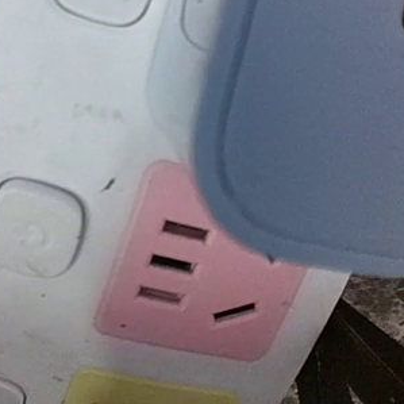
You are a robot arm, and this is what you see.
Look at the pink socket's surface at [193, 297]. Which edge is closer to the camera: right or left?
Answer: left
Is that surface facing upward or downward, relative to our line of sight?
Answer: down
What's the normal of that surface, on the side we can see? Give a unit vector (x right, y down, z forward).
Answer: [0.21, 0.32, -0.93]
